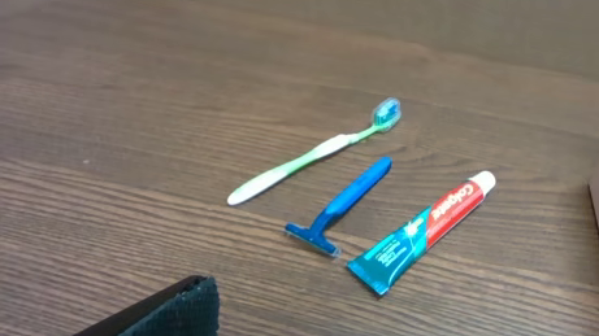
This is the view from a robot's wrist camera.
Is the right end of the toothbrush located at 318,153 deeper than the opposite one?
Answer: yes
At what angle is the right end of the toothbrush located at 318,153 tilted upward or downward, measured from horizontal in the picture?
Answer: up by 26°
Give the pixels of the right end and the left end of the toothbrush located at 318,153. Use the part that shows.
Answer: 404,111 and 226,199
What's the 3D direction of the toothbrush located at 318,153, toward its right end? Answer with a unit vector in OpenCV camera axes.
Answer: (0.80, -0.41, 0.44)
